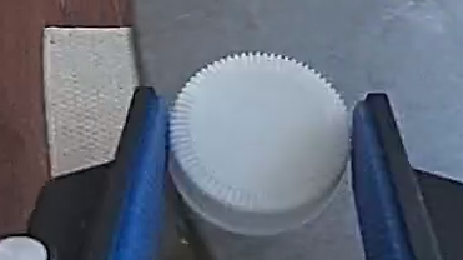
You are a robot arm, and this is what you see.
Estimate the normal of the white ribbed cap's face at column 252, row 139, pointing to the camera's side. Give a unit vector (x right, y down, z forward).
x=0.06, y=-0.40, z=-0.91

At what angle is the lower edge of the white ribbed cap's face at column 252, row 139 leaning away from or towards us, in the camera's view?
Towards by 23°.

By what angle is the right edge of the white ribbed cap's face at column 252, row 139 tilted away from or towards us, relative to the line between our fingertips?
Away by 4°.

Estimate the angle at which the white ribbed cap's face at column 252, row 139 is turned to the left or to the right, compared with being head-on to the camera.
Right by 5°.

